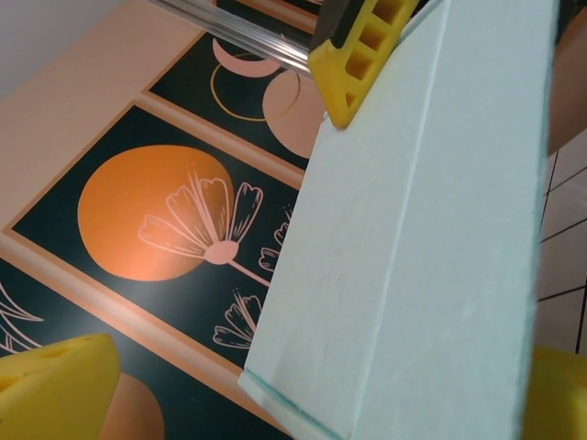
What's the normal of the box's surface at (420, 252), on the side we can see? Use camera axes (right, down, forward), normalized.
[-0.89, -0.37, -0.26]
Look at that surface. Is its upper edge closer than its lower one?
no
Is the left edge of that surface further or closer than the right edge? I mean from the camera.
further
